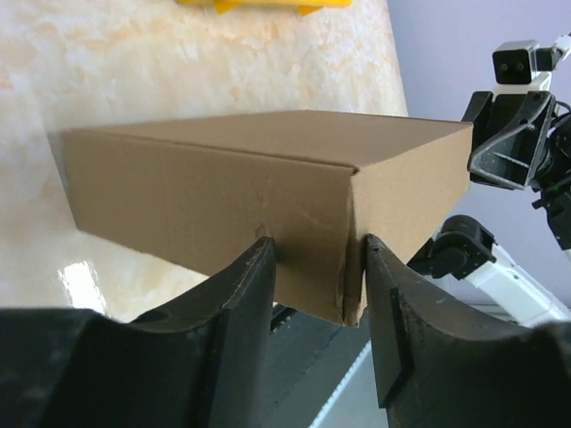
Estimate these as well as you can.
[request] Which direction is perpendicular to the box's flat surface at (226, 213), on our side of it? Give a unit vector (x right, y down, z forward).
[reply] x=-0.58, y=0.25, z=-0.77
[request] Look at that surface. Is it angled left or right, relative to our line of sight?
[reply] left
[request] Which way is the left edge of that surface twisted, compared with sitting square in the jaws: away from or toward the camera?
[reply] away
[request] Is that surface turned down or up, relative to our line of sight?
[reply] down
